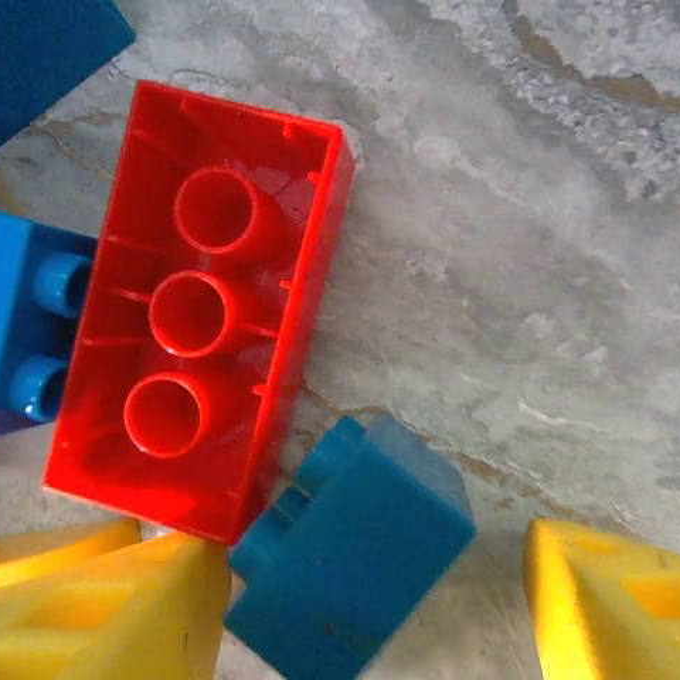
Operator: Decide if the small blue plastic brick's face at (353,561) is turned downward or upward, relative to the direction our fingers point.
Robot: Upward.
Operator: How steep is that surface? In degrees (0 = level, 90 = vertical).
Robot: 4 degrees.
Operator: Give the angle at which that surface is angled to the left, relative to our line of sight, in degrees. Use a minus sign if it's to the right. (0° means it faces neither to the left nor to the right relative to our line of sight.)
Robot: 10
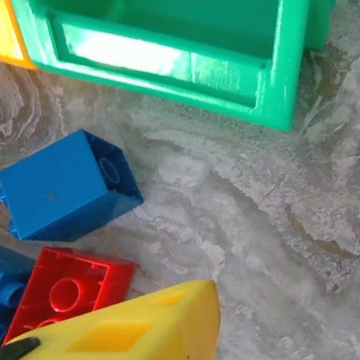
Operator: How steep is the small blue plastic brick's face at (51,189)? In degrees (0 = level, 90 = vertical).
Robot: 1 degree.
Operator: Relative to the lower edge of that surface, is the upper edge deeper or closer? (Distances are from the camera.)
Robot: Deeper.
